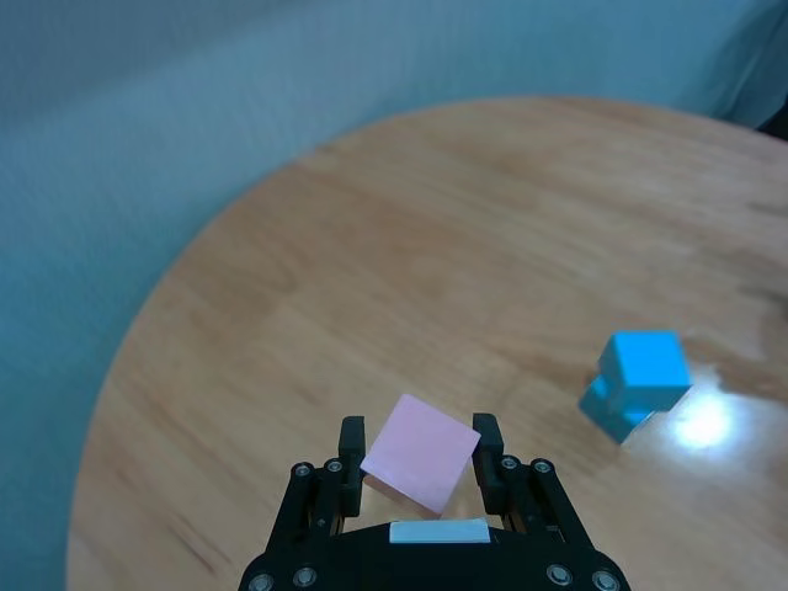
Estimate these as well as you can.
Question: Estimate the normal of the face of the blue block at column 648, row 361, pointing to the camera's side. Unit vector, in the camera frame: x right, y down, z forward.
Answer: x=-0.09, y=-0.60, z=-0.79

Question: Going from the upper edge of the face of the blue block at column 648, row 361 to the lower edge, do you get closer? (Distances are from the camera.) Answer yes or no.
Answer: yes

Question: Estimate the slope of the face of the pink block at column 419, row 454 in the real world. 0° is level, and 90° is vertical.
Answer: 9°

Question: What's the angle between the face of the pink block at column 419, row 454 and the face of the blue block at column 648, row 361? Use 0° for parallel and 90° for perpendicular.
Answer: 10°

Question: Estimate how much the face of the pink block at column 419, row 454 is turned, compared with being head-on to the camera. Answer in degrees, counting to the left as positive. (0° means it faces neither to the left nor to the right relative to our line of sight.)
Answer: -5

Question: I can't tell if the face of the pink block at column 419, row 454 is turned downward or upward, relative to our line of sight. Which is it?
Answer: upward

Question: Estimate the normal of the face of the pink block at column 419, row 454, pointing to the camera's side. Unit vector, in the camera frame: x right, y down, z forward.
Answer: x=0.03, y=-0.50, z=-0.86

